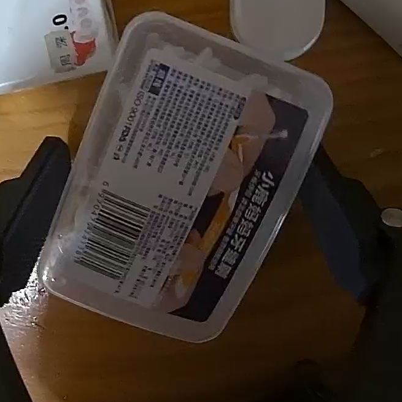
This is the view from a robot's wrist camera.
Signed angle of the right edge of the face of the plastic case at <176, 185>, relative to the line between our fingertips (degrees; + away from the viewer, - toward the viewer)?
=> 0
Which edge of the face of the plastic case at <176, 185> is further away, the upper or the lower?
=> Lower
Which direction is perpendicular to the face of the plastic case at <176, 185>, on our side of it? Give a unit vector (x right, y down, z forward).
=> (0.08, 0.28, -0.96)
